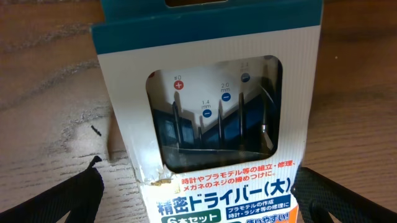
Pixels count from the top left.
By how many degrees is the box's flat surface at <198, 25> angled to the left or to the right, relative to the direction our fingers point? Right by 6°
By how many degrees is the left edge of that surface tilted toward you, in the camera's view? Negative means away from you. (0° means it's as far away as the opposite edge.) 6
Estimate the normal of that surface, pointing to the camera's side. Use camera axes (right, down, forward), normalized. x=0.10, y=0.40, z=-0.91
